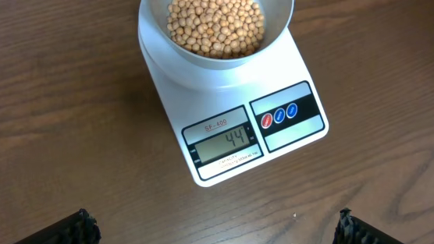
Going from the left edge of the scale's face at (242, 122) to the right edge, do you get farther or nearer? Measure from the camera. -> Farther.
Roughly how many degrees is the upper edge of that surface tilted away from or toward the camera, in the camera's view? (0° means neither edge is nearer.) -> Away by 6°.
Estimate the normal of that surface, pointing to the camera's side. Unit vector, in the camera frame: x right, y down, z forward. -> [0.13, -0.11, -0.99]
